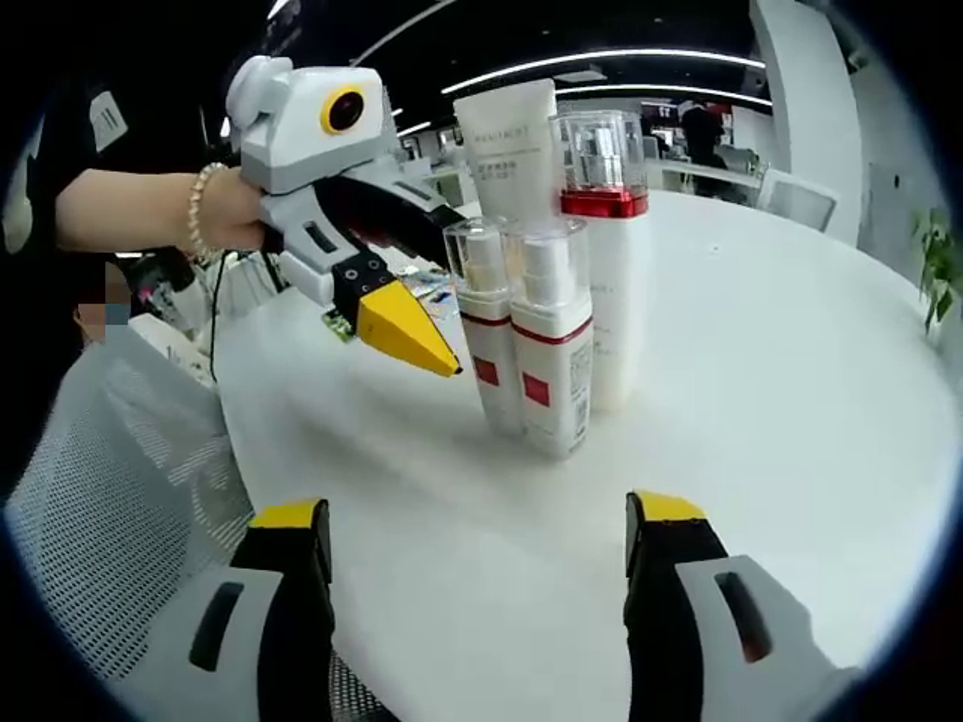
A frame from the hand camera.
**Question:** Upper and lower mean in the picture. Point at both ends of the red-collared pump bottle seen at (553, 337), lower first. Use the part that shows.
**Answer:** (557, 458) and (542, 218)

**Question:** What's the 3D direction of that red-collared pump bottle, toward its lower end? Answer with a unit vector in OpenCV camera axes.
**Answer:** x=0.17, y=0.84, z=0.52

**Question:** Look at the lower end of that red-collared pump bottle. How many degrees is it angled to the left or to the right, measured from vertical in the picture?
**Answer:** Right by 4 degrees.

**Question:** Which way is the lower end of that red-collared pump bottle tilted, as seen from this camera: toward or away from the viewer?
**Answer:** Away.

